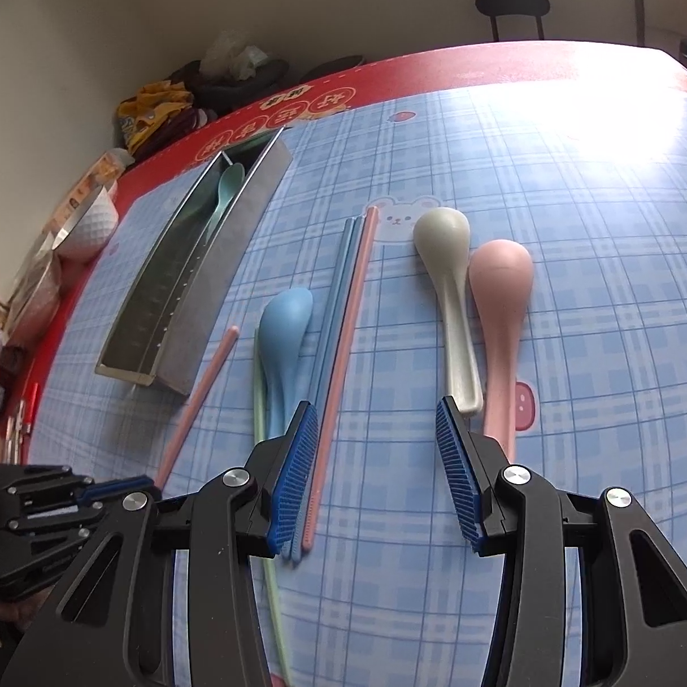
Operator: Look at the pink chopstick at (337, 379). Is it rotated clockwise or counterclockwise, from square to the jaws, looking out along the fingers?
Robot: CW
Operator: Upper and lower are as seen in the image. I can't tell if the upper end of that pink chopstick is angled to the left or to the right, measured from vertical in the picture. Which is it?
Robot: Right
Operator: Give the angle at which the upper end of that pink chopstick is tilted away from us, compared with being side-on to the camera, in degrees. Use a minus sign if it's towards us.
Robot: 23
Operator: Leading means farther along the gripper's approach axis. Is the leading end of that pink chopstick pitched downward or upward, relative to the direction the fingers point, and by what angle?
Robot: Up by 48°
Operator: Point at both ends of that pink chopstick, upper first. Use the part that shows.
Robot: (374, 206) and (305, 551)
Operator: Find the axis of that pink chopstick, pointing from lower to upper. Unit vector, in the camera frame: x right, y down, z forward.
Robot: (0.19, -0.90, 0.40)
